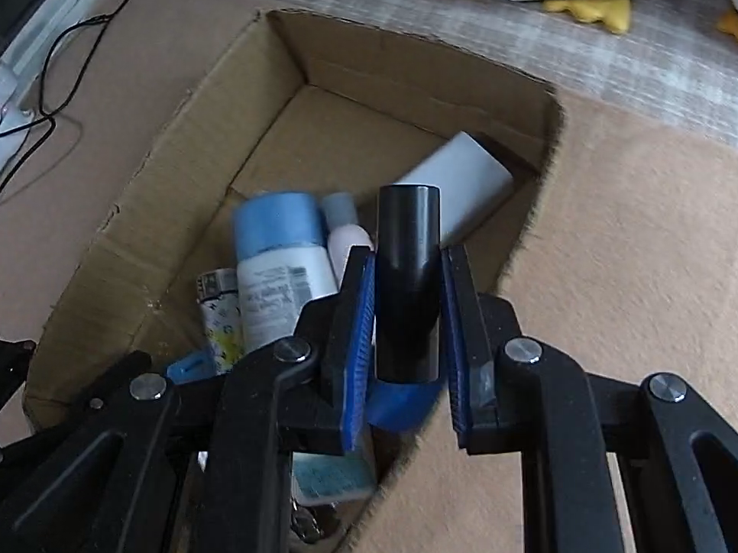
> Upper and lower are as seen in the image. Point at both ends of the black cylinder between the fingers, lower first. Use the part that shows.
<404, 383> and <411, 185>
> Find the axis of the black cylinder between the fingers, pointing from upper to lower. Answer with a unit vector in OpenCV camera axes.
x=-0.04, y=0.99, z=0.11
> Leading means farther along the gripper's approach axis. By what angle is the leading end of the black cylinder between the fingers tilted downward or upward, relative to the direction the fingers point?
64° up
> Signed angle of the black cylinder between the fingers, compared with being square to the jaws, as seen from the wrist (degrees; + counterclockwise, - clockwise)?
-2
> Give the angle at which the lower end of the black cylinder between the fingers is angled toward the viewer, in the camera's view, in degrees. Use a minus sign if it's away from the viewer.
-7
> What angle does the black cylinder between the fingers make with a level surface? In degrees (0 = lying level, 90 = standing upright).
19°
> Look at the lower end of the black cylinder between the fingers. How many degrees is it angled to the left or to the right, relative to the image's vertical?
2° left
